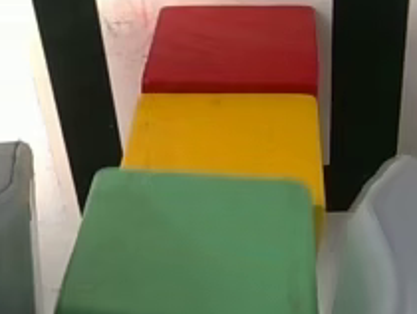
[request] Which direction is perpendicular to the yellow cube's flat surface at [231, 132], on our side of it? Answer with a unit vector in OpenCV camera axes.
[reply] x=-0.01, y=-0.79, z=-0.61
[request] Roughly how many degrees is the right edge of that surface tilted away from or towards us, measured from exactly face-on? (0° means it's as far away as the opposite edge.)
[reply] 1 degree away
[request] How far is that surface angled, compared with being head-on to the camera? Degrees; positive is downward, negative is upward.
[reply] -54
